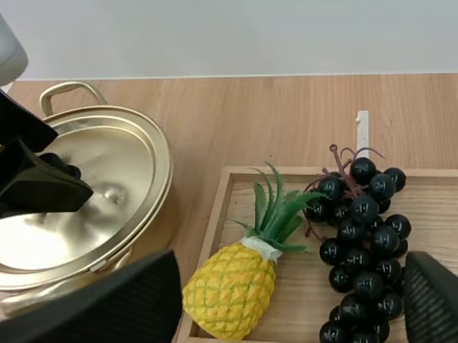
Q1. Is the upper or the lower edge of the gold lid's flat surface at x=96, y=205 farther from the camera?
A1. The upper edge.

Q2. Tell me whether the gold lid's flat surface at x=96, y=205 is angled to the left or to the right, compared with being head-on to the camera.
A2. To the left.

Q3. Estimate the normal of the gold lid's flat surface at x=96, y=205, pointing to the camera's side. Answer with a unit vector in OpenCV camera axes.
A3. x=-0.26, y=-0.57, z=-0.78

